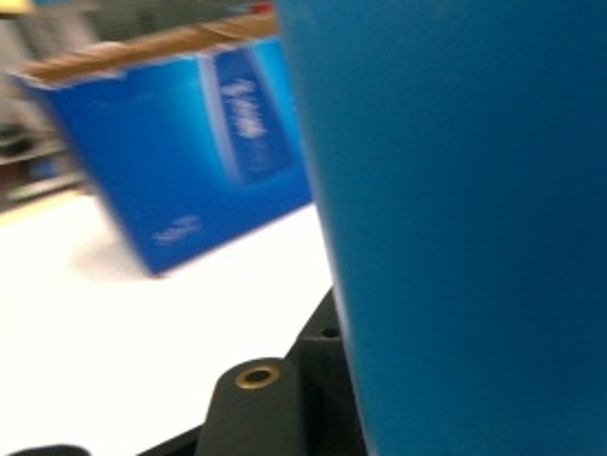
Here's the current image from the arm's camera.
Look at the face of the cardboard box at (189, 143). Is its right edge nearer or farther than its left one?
Farther
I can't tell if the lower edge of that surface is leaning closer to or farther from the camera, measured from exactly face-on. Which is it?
Farther
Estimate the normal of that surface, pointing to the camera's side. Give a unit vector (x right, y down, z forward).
(0.46, 0.37, -0.81)
